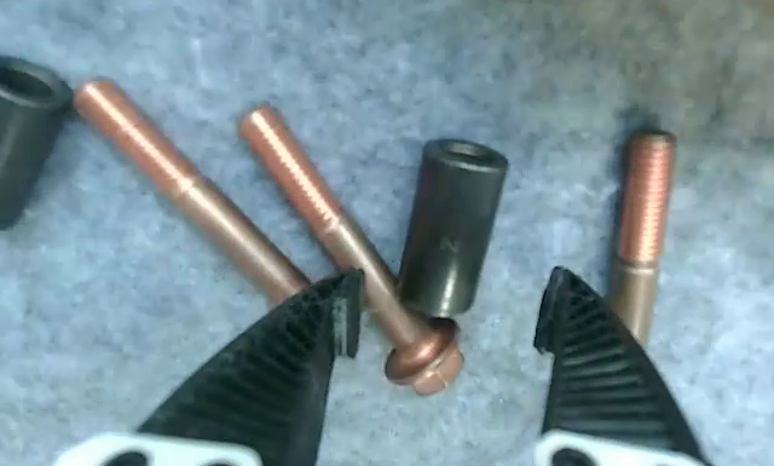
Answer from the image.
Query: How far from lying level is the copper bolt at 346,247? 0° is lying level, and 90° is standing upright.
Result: 3 degrees
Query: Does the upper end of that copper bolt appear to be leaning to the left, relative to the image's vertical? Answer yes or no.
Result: Yes
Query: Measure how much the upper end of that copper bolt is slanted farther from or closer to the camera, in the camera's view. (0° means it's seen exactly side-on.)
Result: 17 degrees closer
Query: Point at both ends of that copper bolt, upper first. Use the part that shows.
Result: 250,112 and 445,386
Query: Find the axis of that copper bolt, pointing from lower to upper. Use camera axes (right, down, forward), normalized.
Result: [-0.54, -0.79, -0.29]
